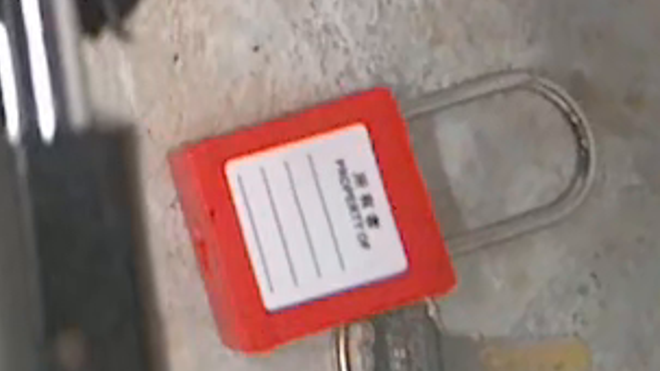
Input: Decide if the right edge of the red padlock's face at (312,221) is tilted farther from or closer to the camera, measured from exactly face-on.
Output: Farther.
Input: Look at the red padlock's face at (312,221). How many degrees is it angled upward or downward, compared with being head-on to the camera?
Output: Up by 2°.
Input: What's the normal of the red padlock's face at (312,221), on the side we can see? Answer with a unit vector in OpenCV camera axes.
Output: (0.30, -0.05, -0.95)
